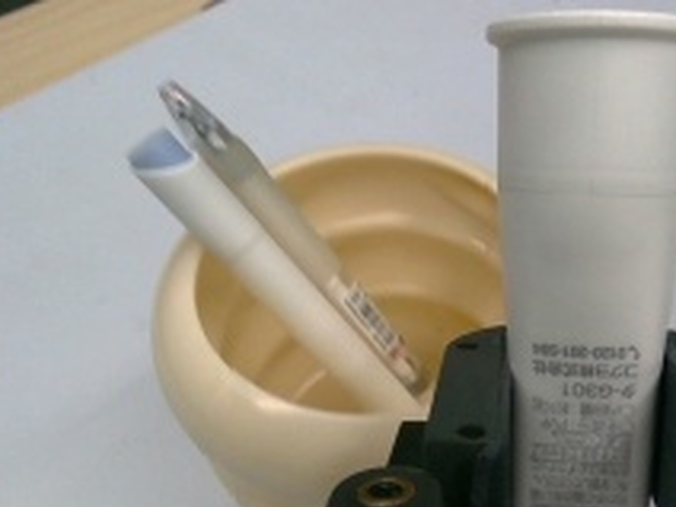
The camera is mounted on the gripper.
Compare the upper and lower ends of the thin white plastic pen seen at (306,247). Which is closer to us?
upper
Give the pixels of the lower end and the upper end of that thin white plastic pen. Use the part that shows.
(425,385) and (165,83)
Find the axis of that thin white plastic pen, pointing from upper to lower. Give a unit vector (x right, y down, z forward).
(0.60, 0.74, 0.28)
